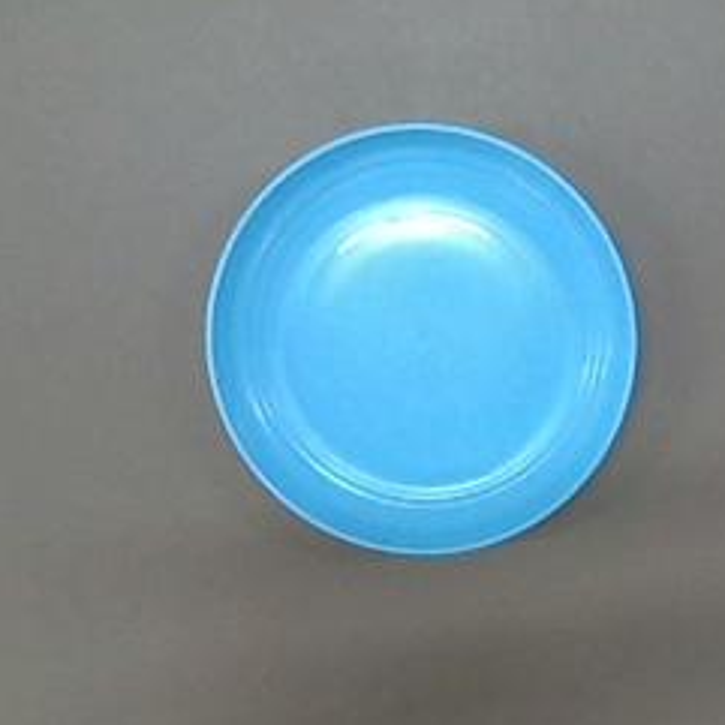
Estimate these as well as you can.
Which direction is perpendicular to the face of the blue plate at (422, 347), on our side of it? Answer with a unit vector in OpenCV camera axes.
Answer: [-0.11, 0.09, -0.99]
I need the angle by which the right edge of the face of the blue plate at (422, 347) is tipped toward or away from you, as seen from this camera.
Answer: 4° toward
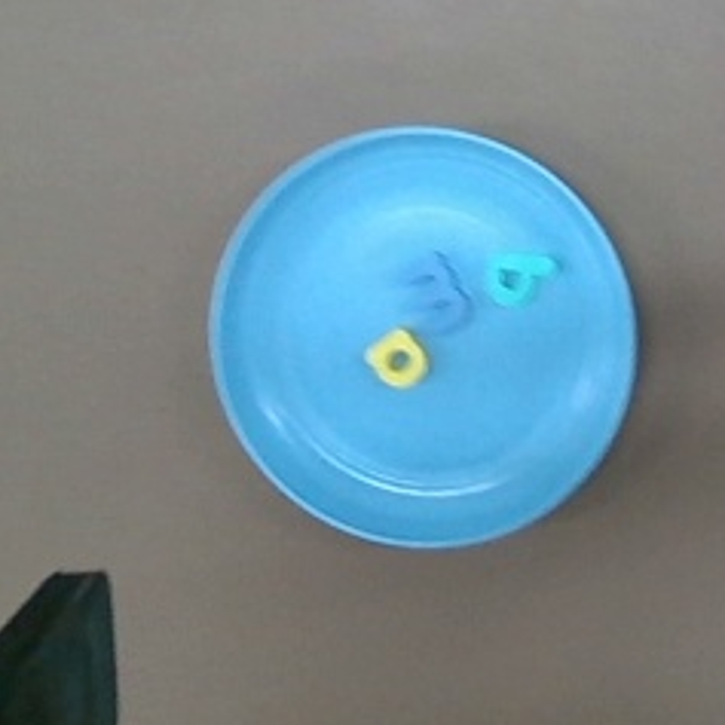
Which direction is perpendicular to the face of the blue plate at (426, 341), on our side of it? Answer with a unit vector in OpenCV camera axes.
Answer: [-0.19, 0.20, -0.96]
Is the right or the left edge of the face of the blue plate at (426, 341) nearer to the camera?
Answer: right
